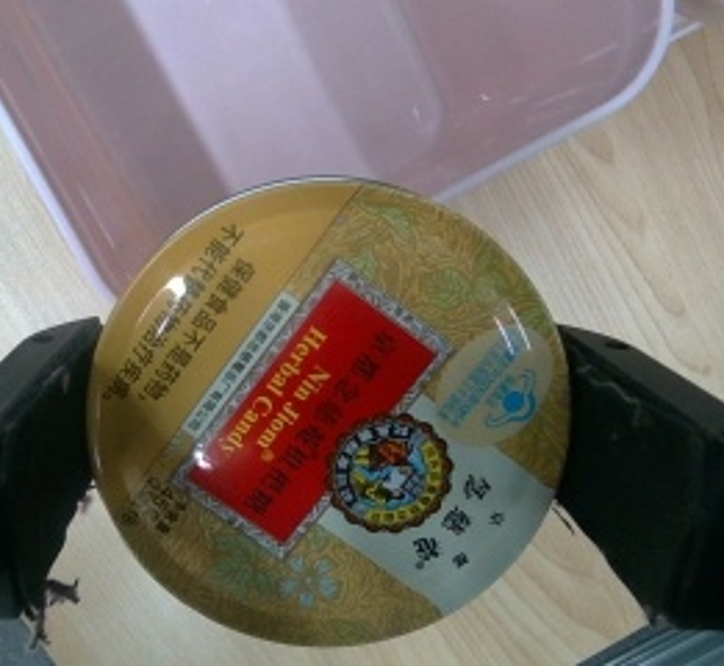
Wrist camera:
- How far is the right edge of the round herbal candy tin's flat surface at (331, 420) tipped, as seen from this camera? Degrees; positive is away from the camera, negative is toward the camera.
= 6
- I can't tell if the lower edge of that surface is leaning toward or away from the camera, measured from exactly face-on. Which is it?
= Away from the camera
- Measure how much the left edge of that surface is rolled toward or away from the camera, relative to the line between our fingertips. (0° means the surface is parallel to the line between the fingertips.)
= Away from the camera by 1°
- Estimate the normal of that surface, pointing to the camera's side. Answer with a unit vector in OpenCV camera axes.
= [0.15, 0.13, -0.98]
